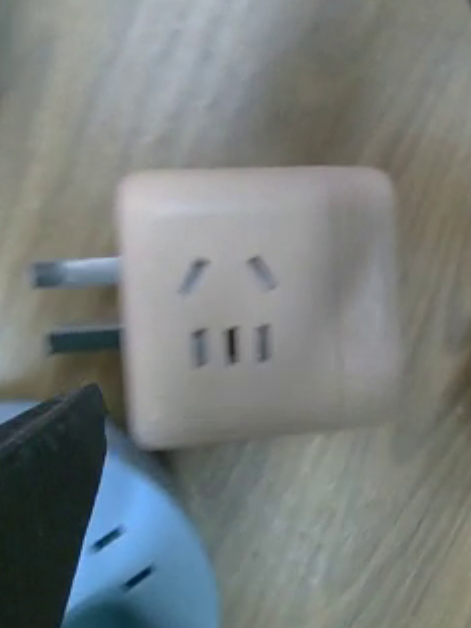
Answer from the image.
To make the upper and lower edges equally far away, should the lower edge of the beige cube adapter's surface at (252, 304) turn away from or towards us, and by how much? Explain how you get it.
Normal (right, down, forward): (0.08, 0.10, -0.99)
Result: Turn it 5° towards us.
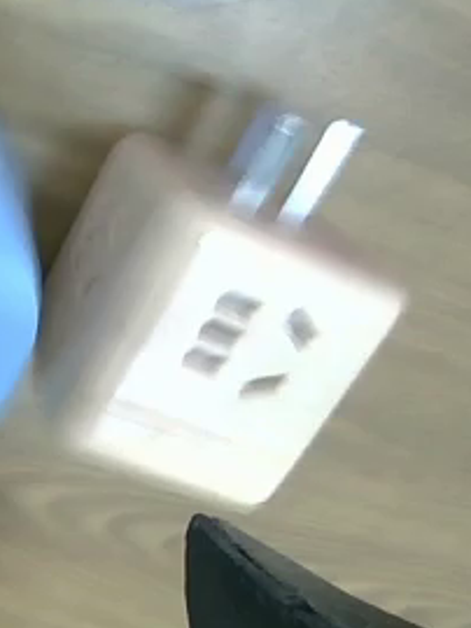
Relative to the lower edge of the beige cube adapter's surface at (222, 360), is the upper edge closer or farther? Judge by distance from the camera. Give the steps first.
Normal (right, down, forward): (0.30, 0.41, -0.86)
Result: Closer.
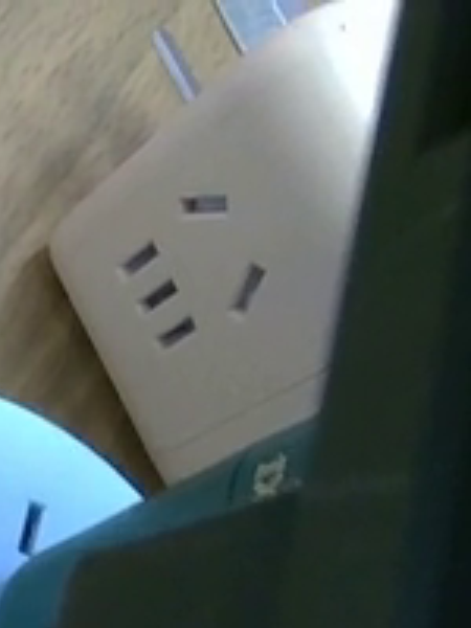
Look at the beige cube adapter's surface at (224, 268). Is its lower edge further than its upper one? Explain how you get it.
Normal (right, down, forward): (-0.64, 0.21, -0.74)
Result: Yes.
